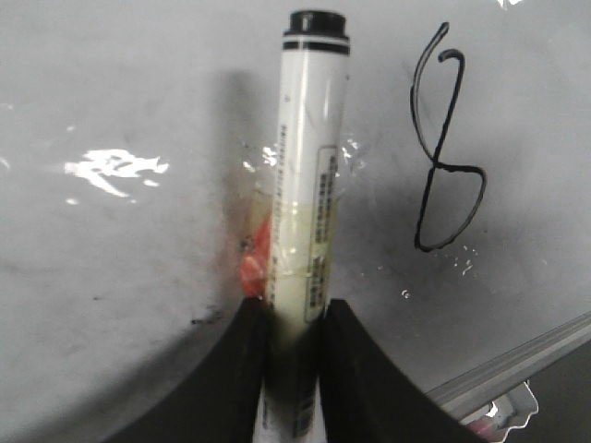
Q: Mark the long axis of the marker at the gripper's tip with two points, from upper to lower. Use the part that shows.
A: column 317, row 11 and column 287, row 442
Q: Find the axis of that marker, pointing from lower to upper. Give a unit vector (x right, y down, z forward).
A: (0.06, -0.96, -0.27)
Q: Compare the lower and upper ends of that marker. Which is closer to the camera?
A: upper
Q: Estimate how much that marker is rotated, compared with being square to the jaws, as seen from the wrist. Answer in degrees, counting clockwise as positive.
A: 1
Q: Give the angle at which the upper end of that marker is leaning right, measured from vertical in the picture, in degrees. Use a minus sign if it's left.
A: 4
